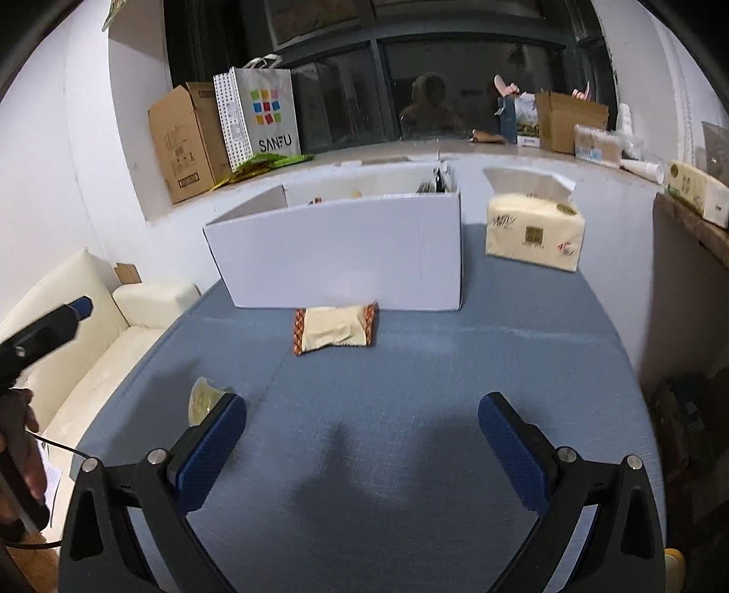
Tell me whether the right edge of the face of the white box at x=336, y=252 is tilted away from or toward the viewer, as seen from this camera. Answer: toward
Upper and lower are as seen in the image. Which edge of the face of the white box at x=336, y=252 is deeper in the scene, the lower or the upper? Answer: lower
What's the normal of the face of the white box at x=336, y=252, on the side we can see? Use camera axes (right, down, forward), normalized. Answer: [-0.24, 0.57, -0.79]
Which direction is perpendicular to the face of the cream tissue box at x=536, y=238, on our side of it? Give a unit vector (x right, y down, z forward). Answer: [-0.53, 0.52, -0.67]
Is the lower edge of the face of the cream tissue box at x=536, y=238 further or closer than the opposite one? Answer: further
